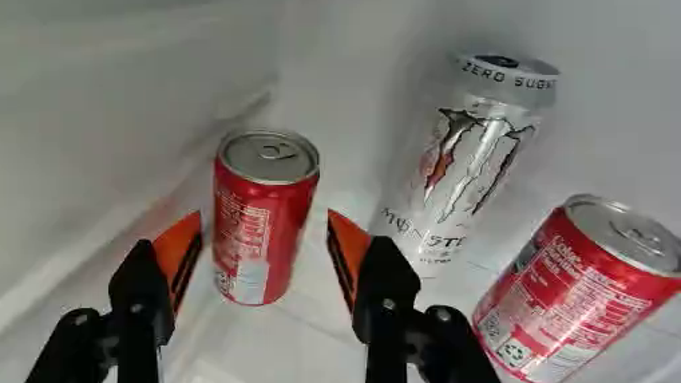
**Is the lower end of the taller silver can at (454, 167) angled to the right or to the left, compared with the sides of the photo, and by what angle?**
To the left by 30 deg.

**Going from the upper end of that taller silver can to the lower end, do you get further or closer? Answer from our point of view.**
Further.

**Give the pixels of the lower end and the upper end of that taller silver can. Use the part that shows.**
(399, 263) and (518, 55)

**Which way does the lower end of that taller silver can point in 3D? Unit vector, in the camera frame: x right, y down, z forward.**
x=-0.27, y=0.77, z=0.57

